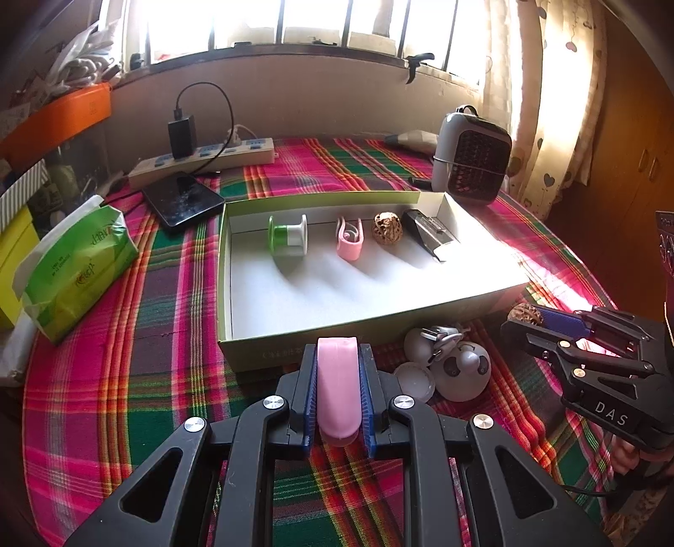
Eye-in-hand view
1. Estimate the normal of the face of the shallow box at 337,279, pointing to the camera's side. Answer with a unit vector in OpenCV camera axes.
x=0.11, y=-0.70, z=-0.70
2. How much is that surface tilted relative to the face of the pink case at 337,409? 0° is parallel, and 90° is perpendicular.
9°
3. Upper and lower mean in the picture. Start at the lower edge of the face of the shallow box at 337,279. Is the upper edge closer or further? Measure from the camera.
Further
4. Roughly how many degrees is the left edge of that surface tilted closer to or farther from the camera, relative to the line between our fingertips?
5° closer to the camera
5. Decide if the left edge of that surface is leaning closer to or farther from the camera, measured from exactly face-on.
Closer to the camera
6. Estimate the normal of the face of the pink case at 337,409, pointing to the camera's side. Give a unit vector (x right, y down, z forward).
x=0.14, y=-0.58, z=-0.80
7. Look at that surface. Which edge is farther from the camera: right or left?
The right edge
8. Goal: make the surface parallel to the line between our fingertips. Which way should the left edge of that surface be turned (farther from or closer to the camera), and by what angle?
Turn it 7° farther from the camera
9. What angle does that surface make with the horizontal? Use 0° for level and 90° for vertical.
10°
